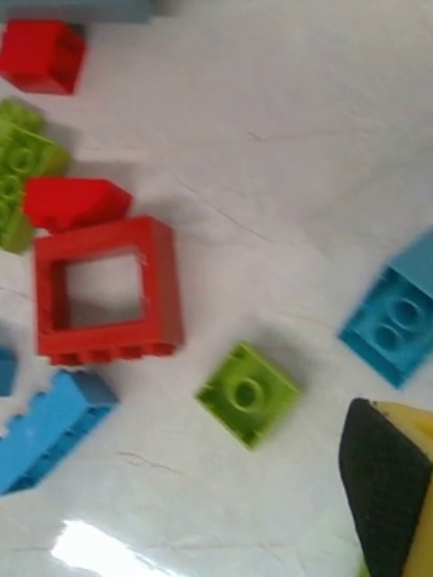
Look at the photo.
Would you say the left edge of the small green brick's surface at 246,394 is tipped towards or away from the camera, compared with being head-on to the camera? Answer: Away
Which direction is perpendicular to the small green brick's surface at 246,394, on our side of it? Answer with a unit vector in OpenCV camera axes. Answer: [-0.26, -0.18, -0.95]
